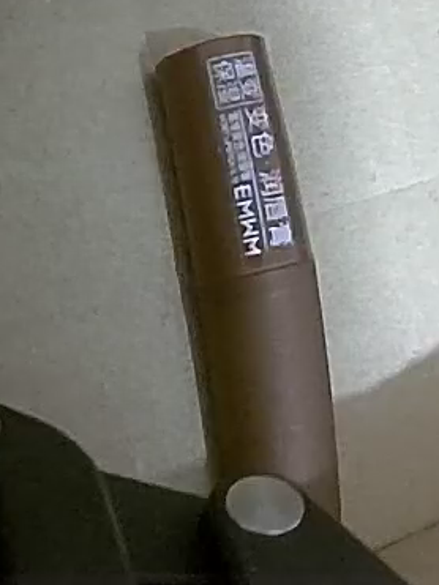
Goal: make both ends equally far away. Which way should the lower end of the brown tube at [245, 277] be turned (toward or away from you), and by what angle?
turn it 4 degrees toward me
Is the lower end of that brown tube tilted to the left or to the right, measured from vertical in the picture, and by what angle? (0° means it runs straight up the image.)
10 degrees right
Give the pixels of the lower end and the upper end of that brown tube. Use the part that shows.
[279, 527] and [191, 28]
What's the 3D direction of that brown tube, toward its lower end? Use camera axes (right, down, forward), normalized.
(0.20, 0.98, 0.07)
